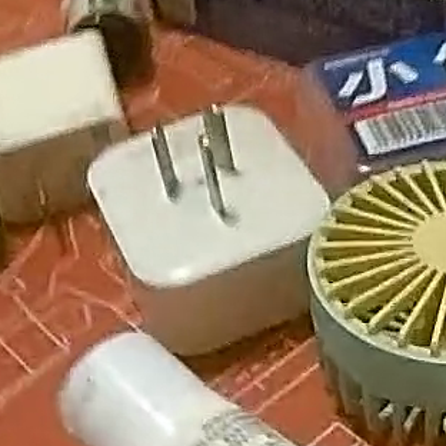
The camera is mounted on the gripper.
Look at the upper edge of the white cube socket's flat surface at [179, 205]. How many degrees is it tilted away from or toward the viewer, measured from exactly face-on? 49° away
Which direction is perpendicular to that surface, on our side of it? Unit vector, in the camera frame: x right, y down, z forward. (-0.19, -0.72, -0.66)
